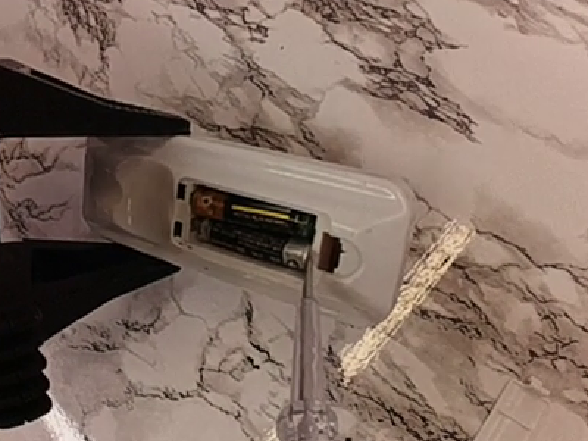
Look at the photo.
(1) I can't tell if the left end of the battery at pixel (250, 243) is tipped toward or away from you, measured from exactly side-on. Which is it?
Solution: Away from me.
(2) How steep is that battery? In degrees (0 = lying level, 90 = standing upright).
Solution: 13°.
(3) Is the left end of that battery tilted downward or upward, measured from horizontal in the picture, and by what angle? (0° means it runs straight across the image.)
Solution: 15° upward.
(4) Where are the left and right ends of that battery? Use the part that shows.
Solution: (193, 227) and (307, 258)
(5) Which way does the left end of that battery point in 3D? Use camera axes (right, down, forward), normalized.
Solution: x=-0.91, y=-0.22, z=0.36
